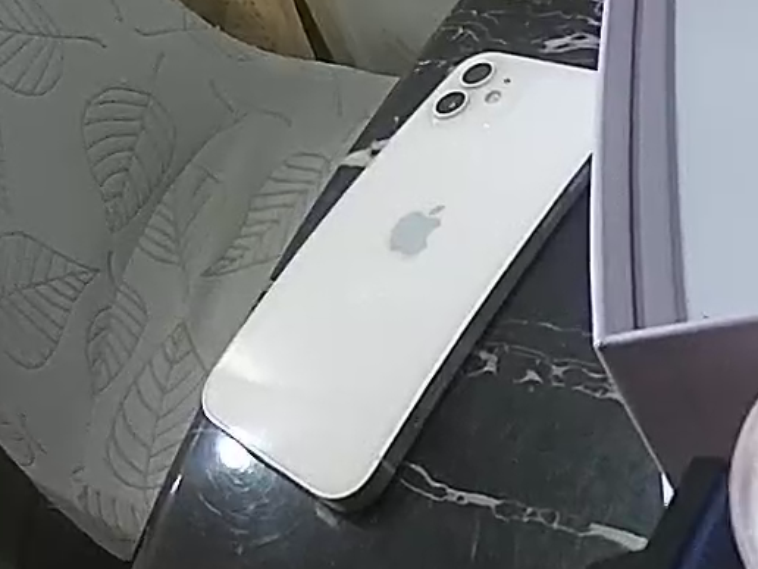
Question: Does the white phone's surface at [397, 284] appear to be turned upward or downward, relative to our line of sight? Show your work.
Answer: Normal (right, down, forward): (-0.43, -0.60, -0.67)
Result: up

